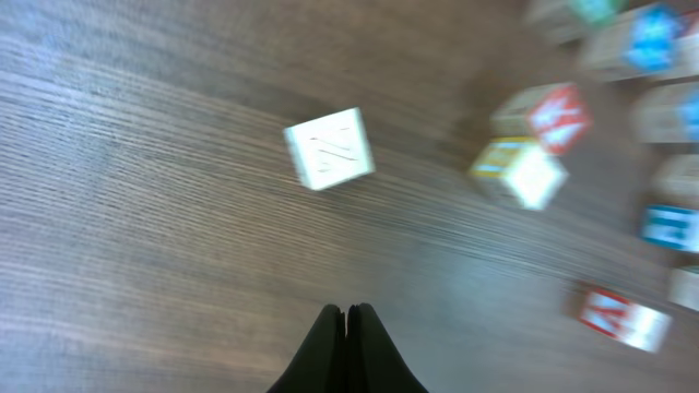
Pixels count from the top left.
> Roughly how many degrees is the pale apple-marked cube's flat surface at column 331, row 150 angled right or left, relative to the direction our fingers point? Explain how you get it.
Normal (right, down, forward): (0.21, 0.16, -0.96)
Fingers: (0.01, -0.44, 0.90)
Result: right by 13 degrees
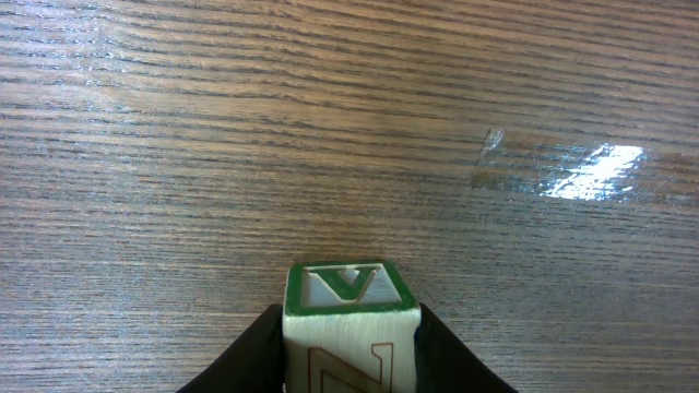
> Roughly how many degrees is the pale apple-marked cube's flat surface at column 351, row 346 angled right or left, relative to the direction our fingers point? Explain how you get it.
Normal (right, down, forward): (0.09, 0.16, -0.98)
Fingers: (0.01, -0.44, 0.90)
Result: right by 6 degrees
